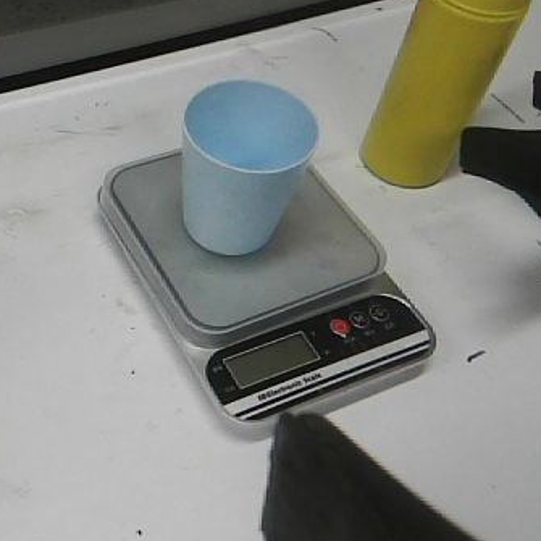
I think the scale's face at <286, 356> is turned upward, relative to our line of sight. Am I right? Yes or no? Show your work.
Normal (right, down, forward): (0.26, -0.56, -0.79)
Result: yes

